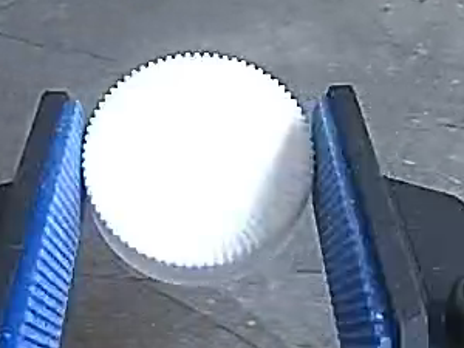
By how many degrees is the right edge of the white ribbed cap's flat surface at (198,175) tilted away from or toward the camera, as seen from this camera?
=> 4° away
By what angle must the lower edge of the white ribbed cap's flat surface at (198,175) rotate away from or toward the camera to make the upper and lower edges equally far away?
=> turn it 14° away from the camera
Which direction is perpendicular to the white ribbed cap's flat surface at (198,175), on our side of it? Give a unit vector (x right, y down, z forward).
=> x=0.10, y=-0.24, z=-0.96
